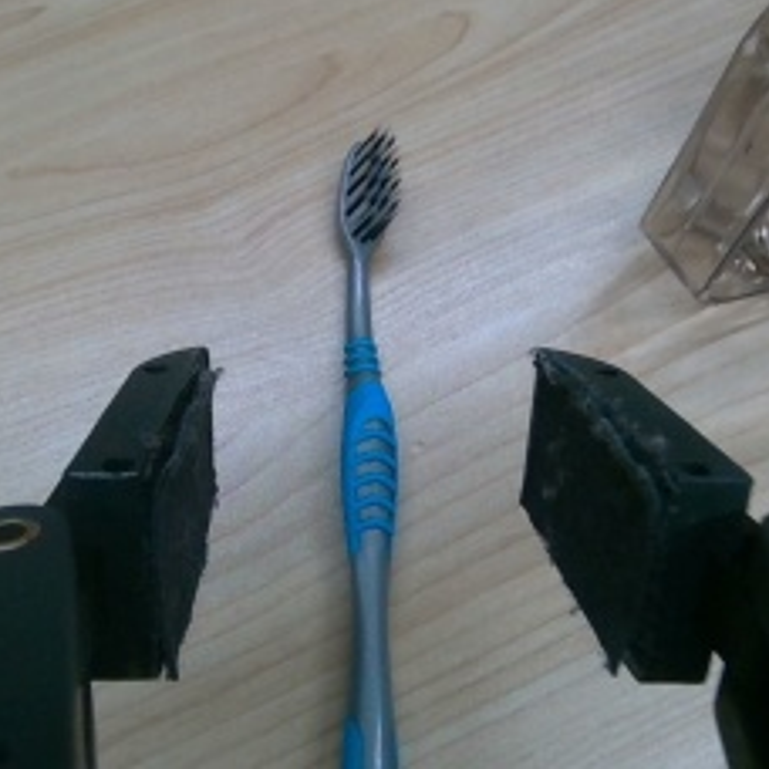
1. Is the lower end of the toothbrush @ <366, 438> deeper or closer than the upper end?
Closer.
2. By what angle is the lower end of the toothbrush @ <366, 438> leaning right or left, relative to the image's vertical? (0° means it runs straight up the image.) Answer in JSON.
{"direction": "right", "degrees": 2}
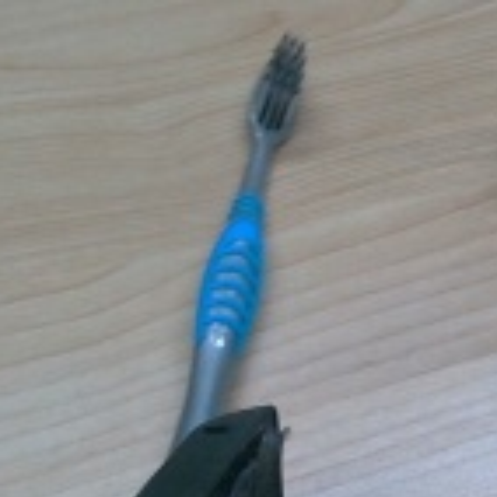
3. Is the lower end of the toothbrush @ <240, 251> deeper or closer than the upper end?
Closer.
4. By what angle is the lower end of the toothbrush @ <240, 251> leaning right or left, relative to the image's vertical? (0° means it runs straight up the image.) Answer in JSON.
{"direction": "left", "degrees": 13}
